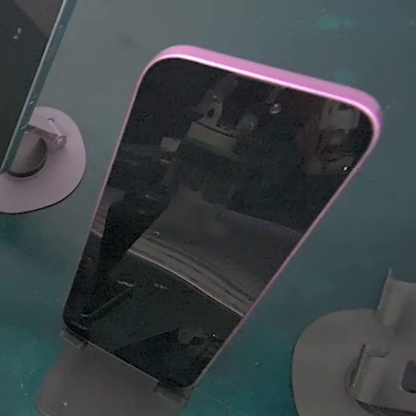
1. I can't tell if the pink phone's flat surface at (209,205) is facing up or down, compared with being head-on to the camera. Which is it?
down
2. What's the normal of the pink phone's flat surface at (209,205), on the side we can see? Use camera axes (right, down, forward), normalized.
[-0.27, 0.49, -0.83]
